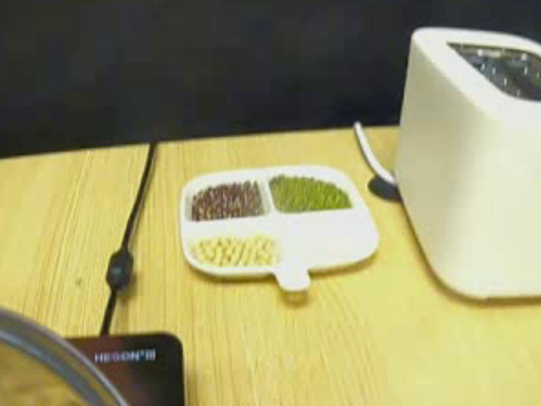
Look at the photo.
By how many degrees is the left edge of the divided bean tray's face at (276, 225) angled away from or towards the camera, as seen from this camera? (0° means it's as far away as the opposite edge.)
Away by 6 degrees.

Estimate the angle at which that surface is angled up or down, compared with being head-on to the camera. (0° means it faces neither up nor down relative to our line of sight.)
Up by 54 degrees.

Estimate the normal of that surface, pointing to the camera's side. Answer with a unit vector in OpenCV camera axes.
x=-0.07, y=-0.83, z=-0.55

